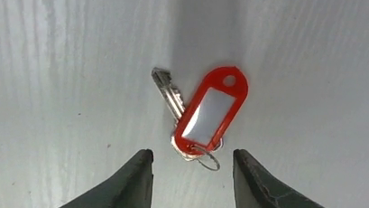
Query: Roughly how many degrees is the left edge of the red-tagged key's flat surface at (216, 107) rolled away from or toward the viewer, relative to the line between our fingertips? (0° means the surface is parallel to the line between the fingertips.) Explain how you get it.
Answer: Normal (right, down, forward): x=0.03, y=0.50, z=-0.87
Line between the fingertips: x=1.00, y=0.00, z=-0.03
Result: 4 degrees toward.
